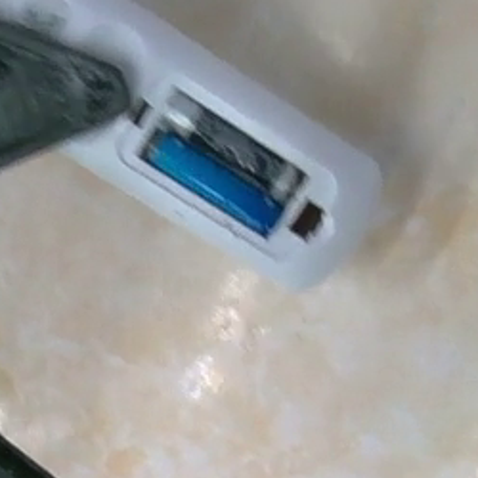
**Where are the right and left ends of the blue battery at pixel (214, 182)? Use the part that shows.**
(277, 223) and (151, 141)

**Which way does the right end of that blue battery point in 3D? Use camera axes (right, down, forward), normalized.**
x=0.84, y=0.54, z=0.09

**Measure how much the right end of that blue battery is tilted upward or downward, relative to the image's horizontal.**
down by 33°

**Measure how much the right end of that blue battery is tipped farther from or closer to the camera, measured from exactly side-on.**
farther by 2°

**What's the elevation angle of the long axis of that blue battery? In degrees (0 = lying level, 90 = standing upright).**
29°

